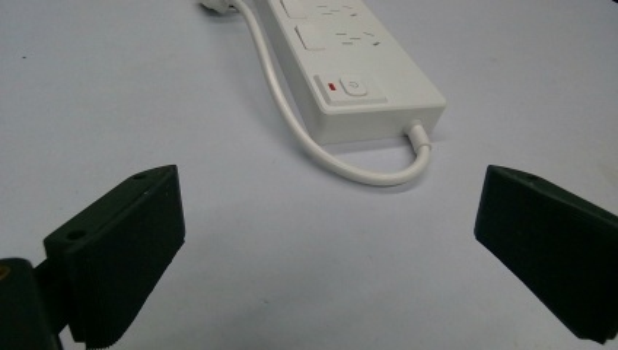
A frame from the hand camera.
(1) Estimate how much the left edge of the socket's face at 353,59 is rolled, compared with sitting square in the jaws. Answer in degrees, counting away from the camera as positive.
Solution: -9
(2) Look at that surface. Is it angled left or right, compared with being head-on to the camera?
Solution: Right.
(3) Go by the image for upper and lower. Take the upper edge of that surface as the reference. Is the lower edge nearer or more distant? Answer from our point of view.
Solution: Nearer.
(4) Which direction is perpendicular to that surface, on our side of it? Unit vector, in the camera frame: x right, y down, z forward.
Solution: (0.16, -0.63, -0.76)
